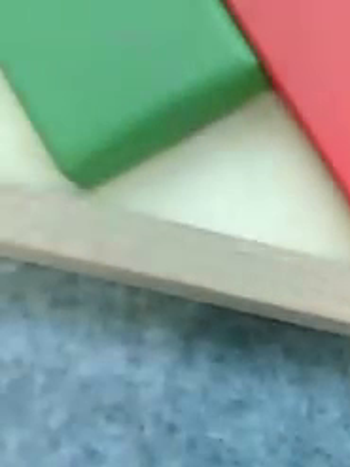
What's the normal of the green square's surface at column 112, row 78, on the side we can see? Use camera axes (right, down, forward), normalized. [-0.40, -0.31, -0.86]
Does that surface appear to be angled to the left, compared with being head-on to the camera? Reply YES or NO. YES
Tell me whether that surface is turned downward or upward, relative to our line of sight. up
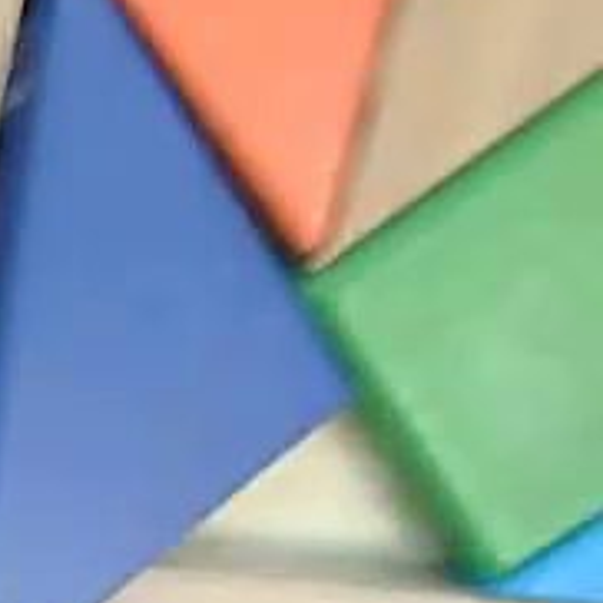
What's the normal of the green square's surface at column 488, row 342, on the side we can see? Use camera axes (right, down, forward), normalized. [0.41, 0.19, -0.89]
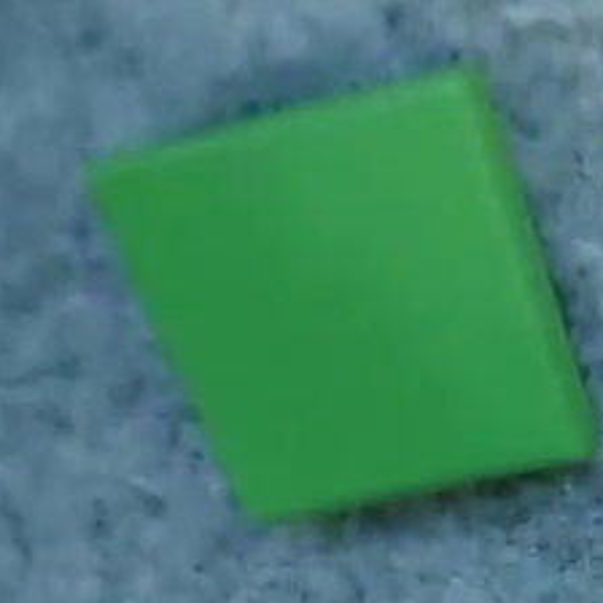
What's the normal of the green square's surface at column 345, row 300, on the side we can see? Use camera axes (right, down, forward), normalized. [-0.35, 0.22, -0.91]
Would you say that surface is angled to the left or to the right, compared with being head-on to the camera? left
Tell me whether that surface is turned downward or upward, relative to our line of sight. down
